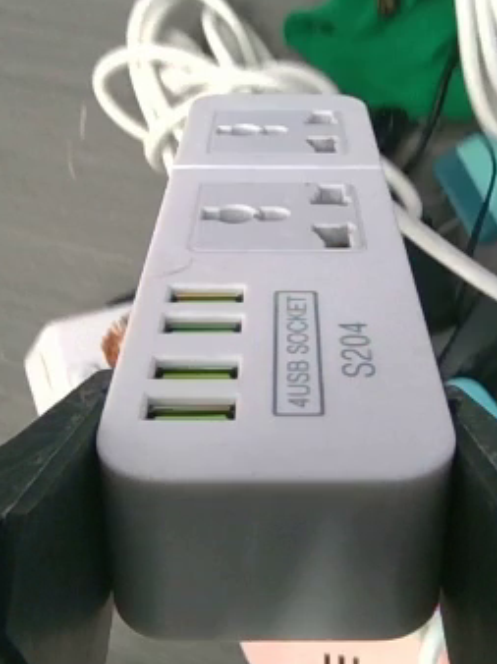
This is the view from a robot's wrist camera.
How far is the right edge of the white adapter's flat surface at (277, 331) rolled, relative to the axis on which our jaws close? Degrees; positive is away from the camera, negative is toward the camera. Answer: 0
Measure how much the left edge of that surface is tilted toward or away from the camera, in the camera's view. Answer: 2 degrees away from the camera.
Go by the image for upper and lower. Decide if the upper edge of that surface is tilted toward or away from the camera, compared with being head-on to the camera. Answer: Away from the camera.
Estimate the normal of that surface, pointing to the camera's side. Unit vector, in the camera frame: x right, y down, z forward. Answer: [-0.03, -0.83, -0.55]
